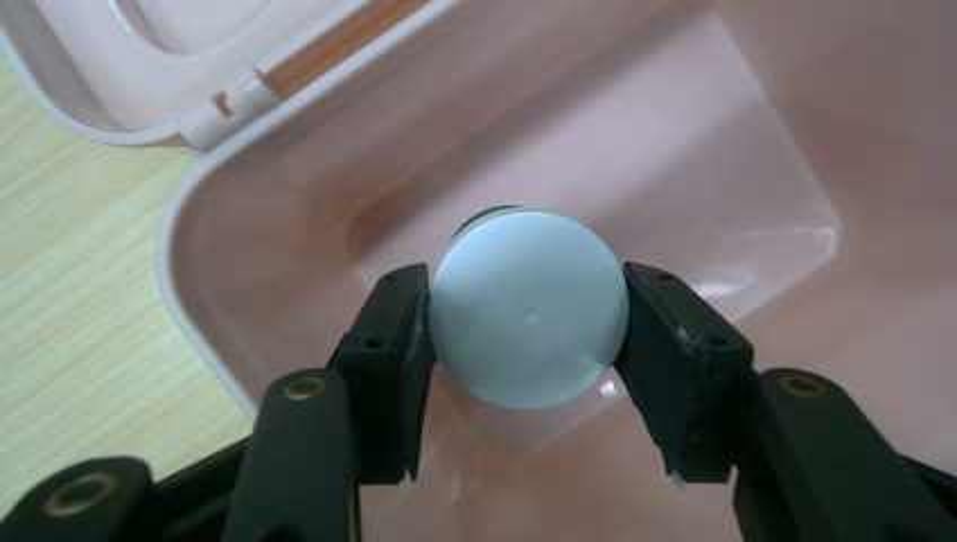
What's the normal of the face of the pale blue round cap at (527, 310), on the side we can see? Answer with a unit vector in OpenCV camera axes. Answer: [0.03, 0.14, -0.99]
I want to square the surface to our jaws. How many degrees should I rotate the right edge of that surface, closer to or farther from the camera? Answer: Turn it closer to the camera by 2 degrees
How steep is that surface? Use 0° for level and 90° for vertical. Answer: 2 degrees
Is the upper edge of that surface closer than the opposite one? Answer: Yep
